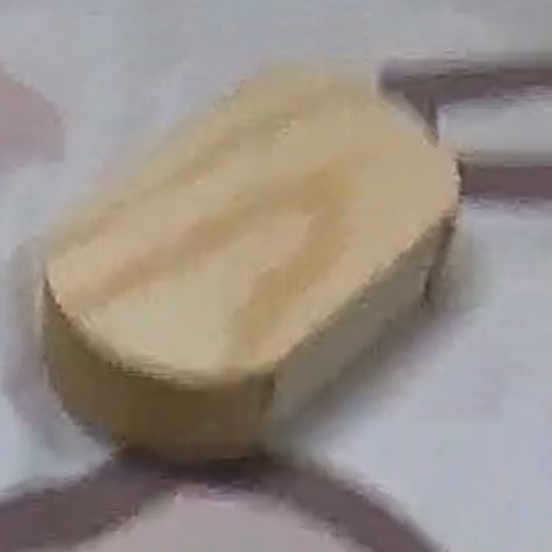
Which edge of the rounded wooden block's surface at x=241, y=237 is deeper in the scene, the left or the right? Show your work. Normal (right, down, forward): x=0.18, y=-0.66, z=-0.73
Result: right
